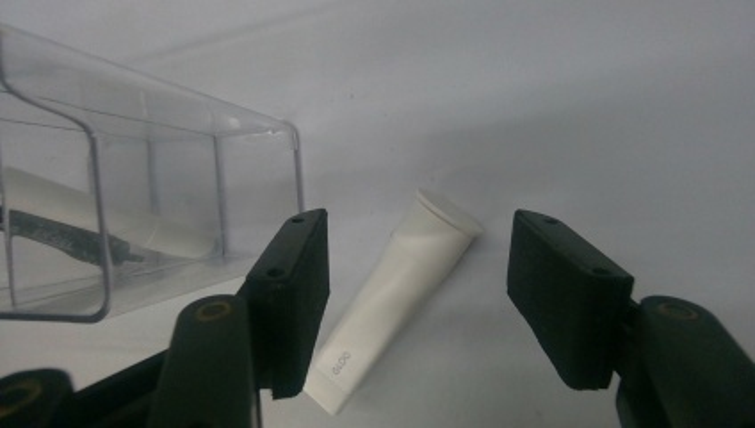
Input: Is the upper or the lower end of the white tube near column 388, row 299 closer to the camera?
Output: Upper.
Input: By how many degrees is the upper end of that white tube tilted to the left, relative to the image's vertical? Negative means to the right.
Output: -36
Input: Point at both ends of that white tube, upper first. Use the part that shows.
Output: column 455, row 205 and column 315, row 401
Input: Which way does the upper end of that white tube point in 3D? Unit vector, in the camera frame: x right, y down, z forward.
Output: (0.53, -0.81, -0.26)
